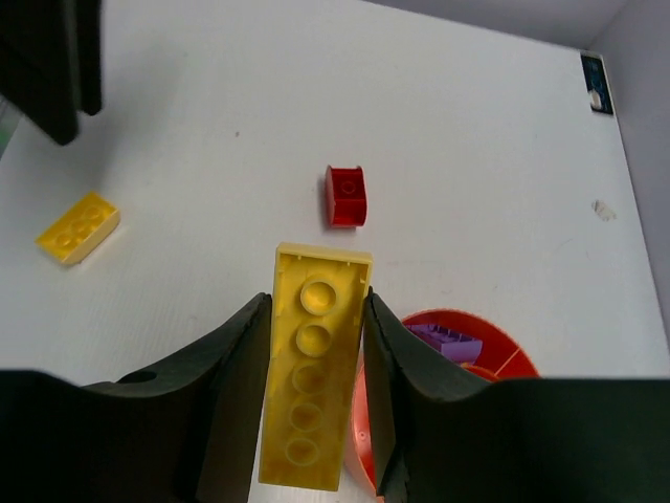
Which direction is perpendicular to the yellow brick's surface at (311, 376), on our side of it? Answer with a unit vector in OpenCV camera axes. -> (0.04, 0.15, -0.99)
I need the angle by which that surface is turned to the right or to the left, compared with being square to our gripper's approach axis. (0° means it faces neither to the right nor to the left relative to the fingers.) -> 3° to the right
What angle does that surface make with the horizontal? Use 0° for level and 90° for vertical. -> 31°
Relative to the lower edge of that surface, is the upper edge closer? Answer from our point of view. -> Yep
